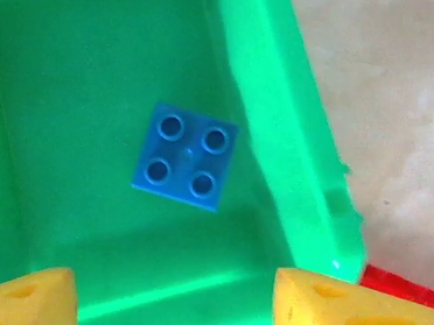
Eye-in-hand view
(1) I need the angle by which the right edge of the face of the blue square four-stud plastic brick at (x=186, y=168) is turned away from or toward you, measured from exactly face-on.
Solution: 4° away from me
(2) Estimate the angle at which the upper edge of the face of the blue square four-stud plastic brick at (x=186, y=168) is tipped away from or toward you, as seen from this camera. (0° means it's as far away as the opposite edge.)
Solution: 4° toward me
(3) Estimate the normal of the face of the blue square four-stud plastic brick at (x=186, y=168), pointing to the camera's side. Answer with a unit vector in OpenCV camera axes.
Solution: [0.13, 0.05, -0.99]
